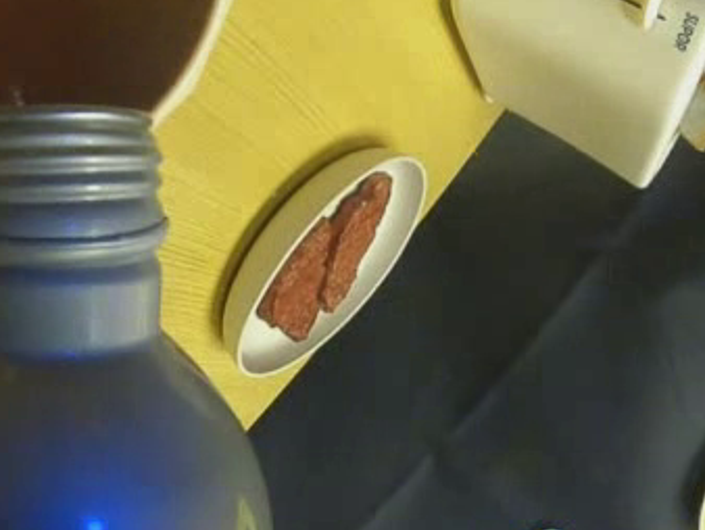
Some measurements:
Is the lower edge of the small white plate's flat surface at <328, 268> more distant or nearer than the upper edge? More distant.
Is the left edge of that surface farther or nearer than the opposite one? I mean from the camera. Nearer.
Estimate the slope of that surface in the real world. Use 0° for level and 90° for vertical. 2°.
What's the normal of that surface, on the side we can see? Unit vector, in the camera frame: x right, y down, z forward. [0.76, 0.53, -0.37]
